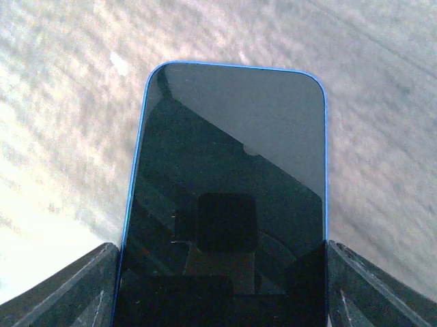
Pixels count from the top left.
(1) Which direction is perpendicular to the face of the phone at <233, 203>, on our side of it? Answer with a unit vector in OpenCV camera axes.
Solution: x=0.03, y=-0.24, z=-0.97
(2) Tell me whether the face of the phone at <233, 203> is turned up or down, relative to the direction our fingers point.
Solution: Up.
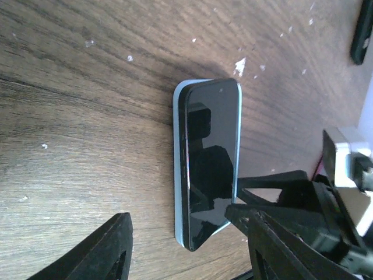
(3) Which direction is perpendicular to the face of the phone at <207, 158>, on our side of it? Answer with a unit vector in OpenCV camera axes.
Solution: x=0.68, y=0.20, z=-0.71
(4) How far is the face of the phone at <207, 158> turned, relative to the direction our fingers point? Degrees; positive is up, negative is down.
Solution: 8
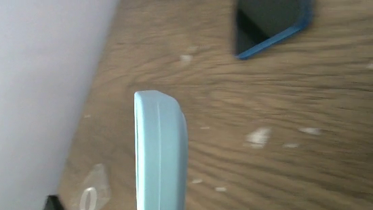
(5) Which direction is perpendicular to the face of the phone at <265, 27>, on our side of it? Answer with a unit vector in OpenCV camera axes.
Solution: x=-0.73, y=-0.35, z=-0.59
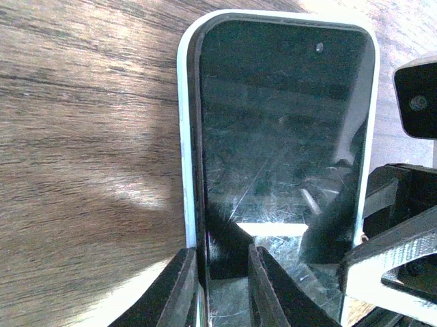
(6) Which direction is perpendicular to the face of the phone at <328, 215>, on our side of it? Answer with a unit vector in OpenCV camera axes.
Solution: x=0.29, y=0.18, z=-0.94
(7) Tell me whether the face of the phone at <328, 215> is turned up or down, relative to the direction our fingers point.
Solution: Up.
